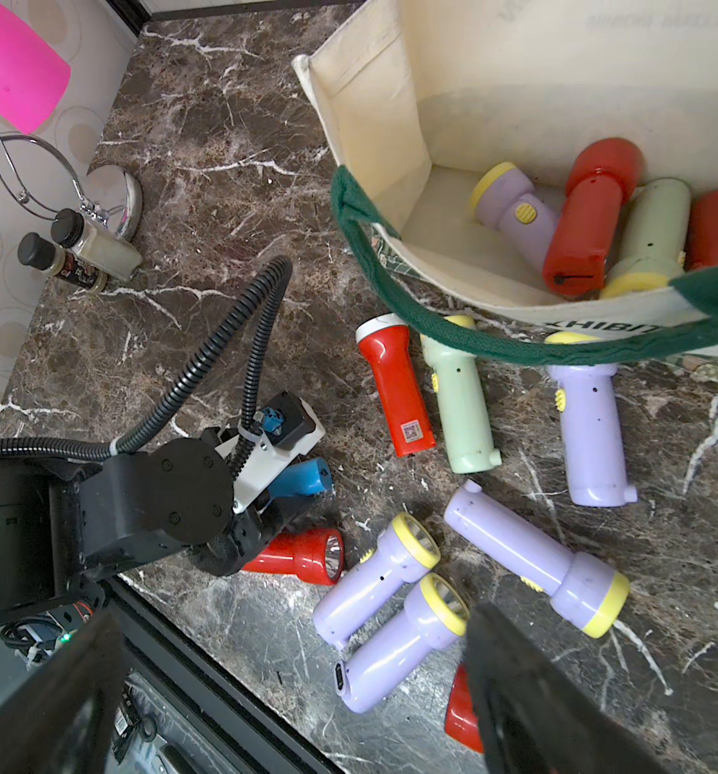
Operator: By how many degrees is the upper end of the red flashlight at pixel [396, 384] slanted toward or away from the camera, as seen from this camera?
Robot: 7° away from the camera
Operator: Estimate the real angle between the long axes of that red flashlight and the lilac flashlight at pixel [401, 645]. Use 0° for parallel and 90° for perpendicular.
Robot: 60°
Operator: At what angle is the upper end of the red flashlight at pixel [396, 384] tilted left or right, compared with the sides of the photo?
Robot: 17° left
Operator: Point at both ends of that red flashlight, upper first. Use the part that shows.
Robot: [375, 317] and [416, 452]
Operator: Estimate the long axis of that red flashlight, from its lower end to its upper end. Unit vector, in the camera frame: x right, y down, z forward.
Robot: (-0.29, -0.95, 0.14)
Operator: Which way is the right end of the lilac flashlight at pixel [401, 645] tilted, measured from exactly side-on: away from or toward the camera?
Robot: Toward the camera
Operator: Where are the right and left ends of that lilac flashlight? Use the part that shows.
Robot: [456, 591] and [343, 701]
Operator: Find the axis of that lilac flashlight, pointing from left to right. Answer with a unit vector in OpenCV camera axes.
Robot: (0.65, -0.75, -0.15)
